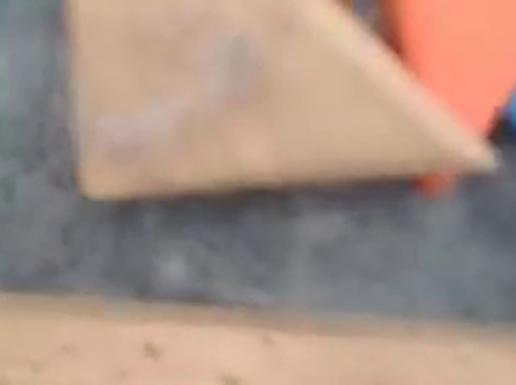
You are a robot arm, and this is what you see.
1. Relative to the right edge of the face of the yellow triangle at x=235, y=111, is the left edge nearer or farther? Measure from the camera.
Farther
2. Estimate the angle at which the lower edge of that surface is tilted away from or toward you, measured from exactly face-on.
Away by 7 deg
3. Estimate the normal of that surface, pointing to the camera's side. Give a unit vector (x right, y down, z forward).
[-0.12, 0.19, -0.98]
